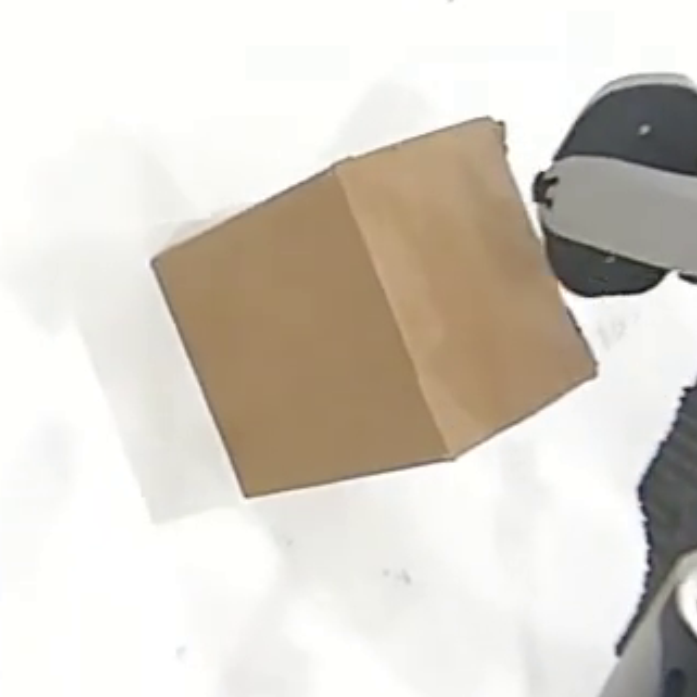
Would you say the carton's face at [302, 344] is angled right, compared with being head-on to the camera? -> No.
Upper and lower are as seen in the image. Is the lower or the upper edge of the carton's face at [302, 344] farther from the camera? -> Lower.
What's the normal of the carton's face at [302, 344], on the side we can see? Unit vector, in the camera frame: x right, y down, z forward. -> (-0.58, 0.31, -0.76)
